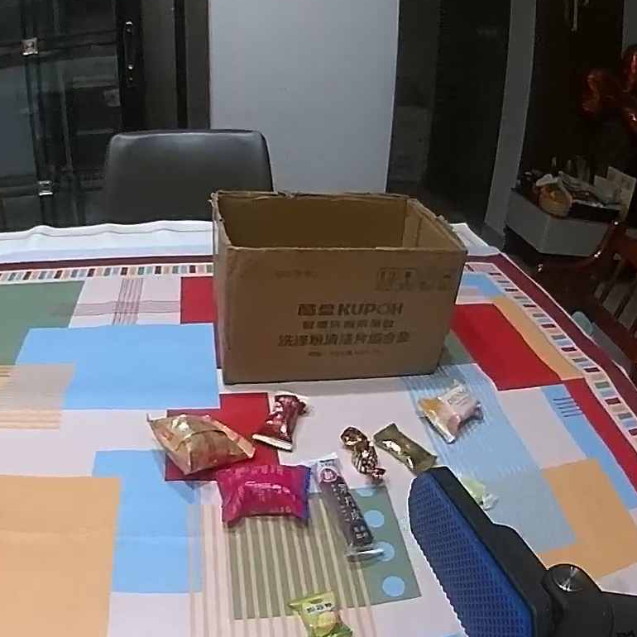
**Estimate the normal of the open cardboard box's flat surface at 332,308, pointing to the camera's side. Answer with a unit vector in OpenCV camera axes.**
x=0.21, y=0.56, z=-0.80

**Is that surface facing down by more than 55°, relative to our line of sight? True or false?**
false

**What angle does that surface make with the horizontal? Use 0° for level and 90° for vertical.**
88°

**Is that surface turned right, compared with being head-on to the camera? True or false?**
true

